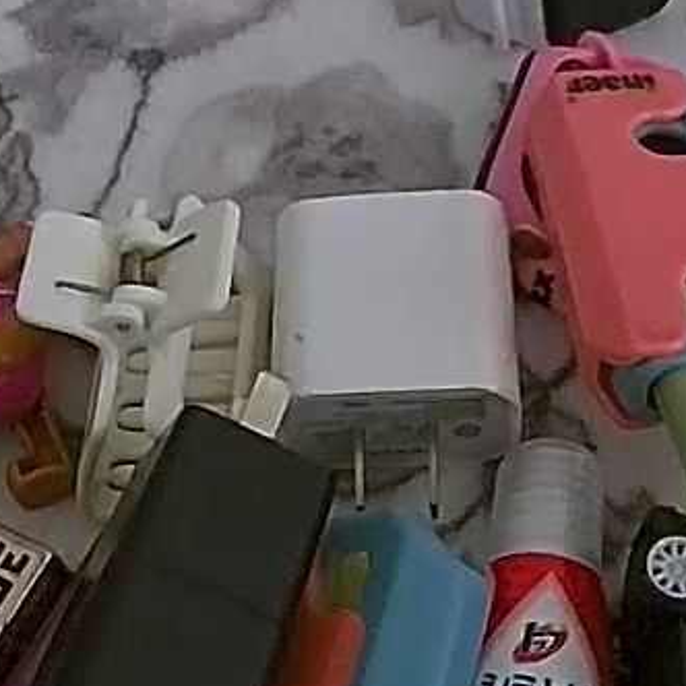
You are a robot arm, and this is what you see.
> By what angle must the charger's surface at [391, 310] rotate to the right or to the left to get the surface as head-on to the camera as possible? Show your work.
Normal (right, down, forward): [-0.09, -0.53, -0.84]
Result: turn it right by 4 degrees
